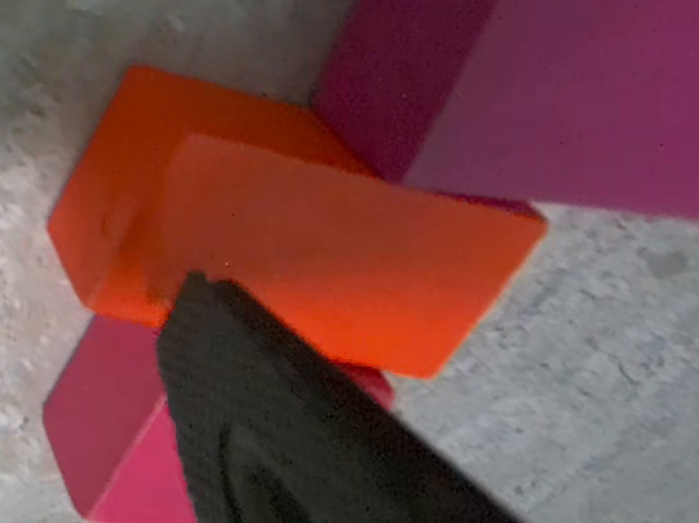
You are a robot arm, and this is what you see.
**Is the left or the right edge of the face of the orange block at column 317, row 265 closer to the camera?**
The left edge.

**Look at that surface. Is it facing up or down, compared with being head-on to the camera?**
Down.

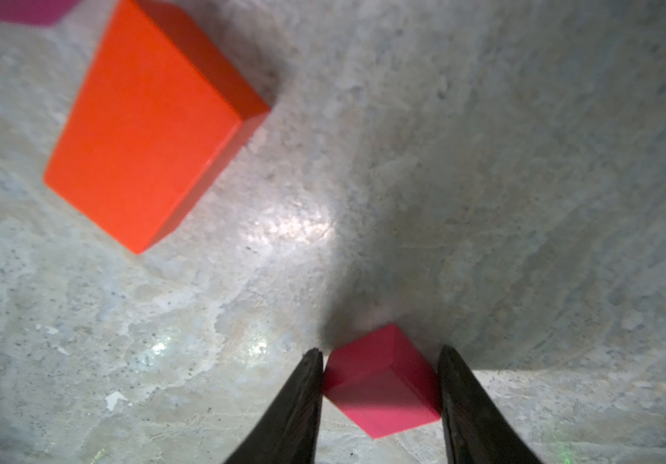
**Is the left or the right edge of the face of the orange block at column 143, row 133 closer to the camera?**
The right edge.

